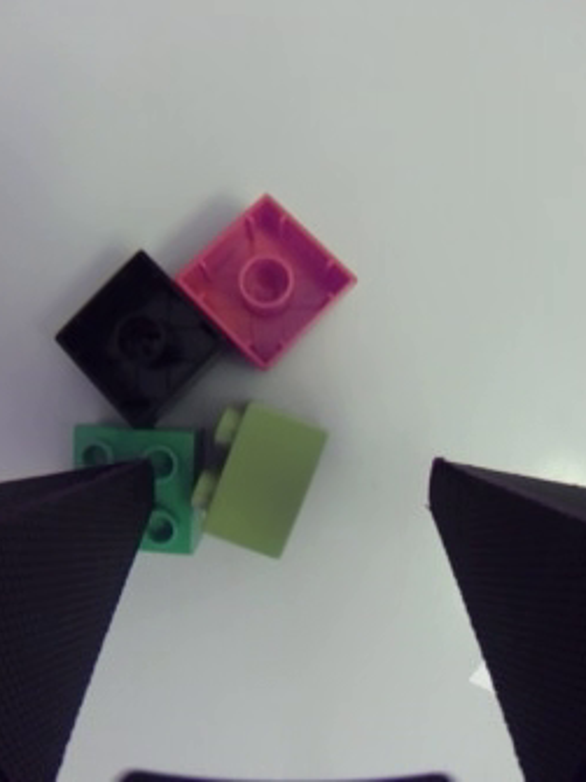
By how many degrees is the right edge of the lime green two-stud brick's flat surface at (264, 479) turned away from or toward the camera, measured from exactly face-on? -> 0°.
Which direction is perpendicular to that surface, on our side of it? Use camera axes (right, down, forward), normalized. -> (0.04, 0.00, -1.00)
